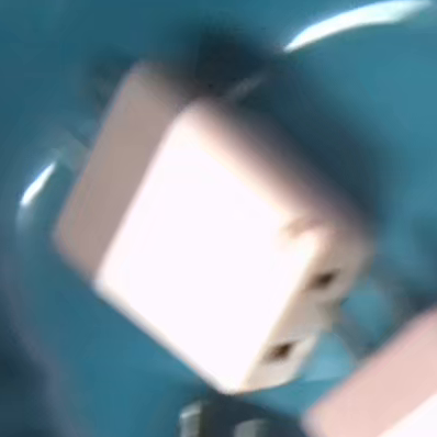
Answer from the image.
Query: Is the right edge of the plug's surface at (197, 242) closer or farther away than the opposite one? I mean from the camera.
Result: closer
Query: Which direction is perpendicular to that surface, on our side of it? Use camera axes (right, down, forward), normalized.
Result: [-0.55, -0.02, -0.83]
